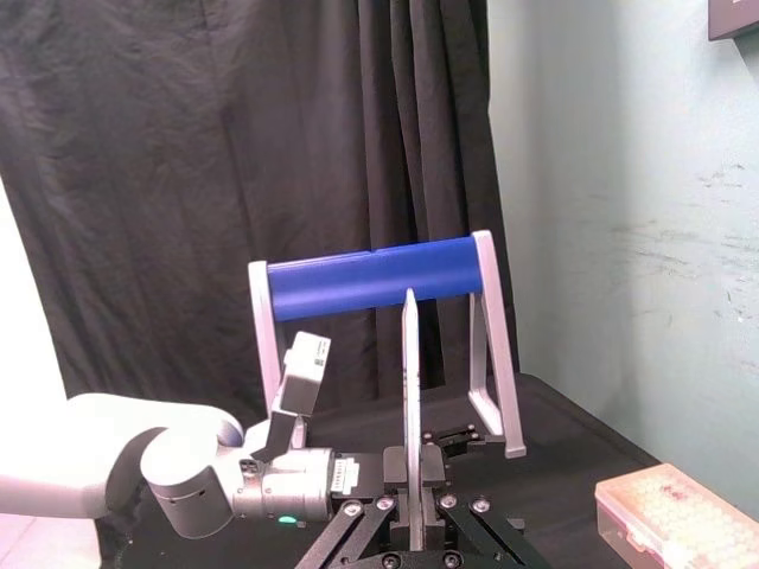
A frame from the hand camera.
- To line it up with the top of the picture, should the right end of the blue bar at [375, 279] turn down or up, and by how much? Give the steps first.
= Ends: right [478, 261]; left [271, 297]
Result: Turn it down by 10 deg
